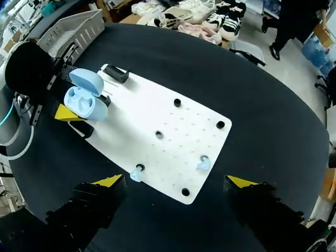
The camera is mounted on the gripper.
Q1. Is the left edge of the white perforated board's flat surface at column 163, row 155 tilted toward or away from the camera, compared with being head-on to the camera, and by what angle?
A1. 6 degrees away from the camera.

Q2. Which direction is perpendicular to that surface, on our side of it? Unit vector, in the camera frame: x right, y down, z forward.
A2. [-0.07, -0.24, -0.97]

